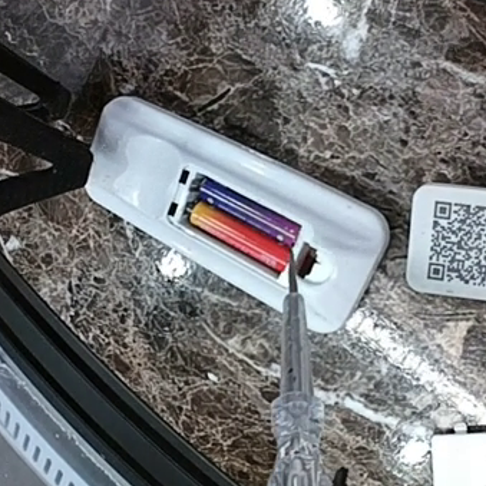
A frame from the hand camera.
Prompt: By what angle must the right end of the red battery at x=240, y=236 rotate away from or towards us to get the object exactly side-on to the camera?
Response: turn it away from us by 22 deg

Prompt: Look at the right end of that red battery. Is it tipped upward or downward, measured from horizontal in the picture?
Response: down

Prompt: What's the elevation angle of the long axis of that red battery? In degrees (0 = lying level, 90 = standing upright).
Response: 1 deg

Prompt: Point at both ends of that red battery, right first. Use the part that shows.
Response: x=288, y=262 and x=192, y=210

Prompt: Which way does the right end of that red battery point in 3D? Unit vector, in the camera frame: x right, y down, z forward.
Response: [0.82, 0.45, -0.36]

